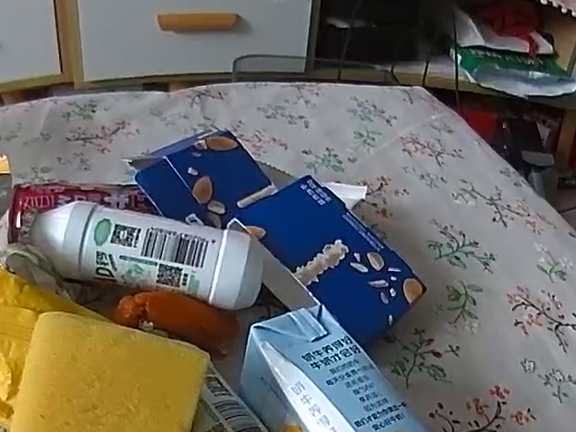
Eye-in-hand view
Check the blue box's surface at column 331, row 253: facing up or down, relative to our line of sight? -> Up.
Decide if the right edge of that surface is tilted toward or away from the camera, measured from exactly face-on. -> Away from the camera.
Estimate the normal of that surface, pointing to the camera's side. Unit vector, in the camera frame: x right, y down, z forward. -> (0.26, -0.61, -0.75)
